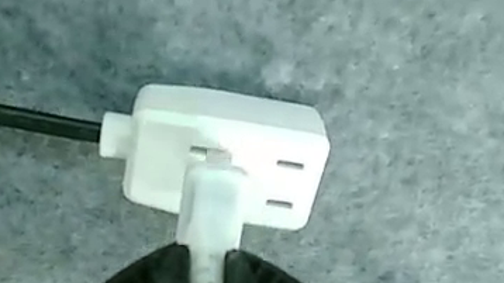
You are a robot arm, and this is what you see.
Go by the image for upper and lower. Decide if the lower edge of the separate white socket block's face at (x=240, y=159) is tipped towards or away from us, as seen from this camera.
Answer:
away from us
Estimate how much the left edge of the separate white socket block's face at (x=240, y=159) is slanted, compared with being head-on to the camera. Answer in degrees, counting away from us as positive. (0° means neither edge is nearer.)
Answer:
-2
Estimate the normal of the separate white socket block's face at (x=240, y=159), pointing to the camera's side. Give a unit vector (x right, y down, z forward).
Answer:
[0.04, 0.51, -0.86]
